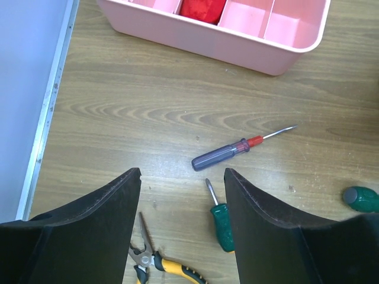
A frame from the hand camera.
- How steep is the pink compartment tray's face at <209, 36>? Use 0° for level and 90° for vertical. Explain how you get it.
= Normal (right, down, forward): (-0.30, 0.95, -0.09)
Up: (-0.01, -0.18, -0.98)
Result: 85°
